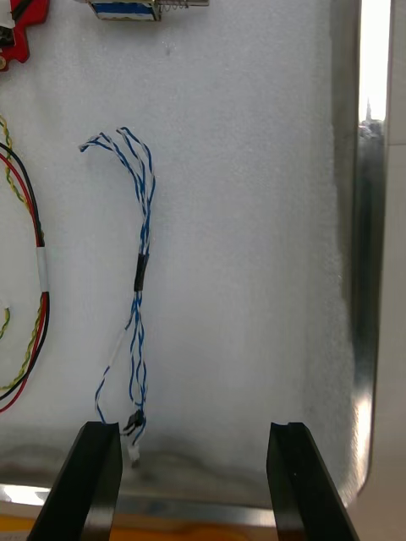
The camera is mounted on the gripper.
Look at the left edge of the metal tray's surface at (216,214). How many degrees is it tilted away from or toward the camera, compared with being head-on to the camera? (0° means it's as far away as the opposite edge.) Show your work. Normal (right, down, forward): (-0.12, 0.17, -0.98)
Result: 4 deg away from the camera.
